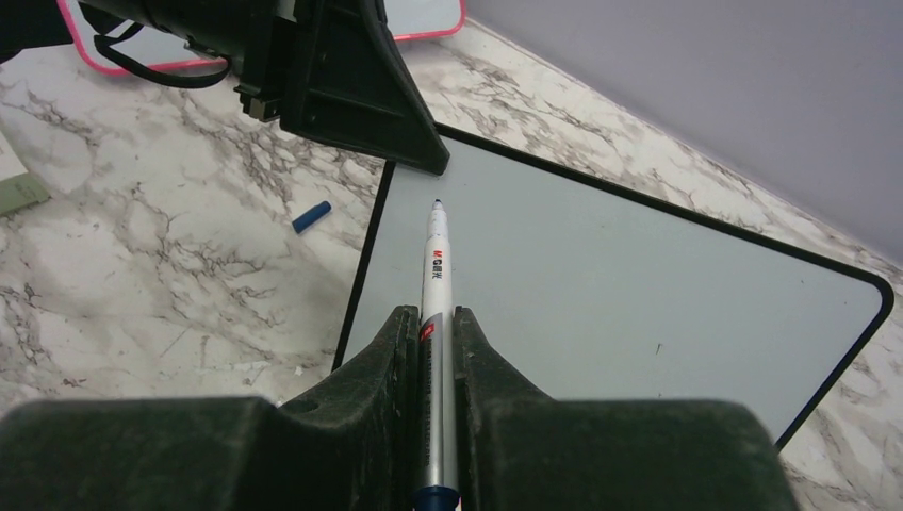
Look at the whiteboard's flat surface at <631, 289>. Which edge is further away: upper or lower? Lower.
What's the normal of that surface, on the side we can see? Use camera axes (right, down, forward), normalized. (-0.14, 0.30, -0.94)
